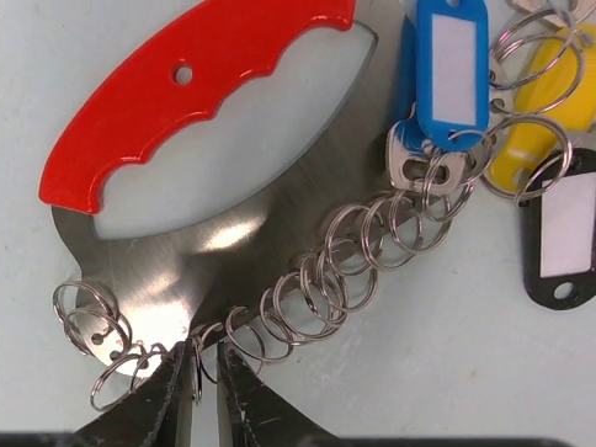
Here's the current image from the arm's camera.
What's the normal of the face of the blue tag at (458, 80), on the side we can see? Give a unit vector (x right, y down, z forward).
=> [0.27, -0.16, -0.95]
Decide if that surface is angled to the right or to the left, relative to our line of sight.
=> To the right
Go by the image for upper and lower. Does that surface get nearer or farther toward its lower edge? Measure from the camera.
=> Nearer
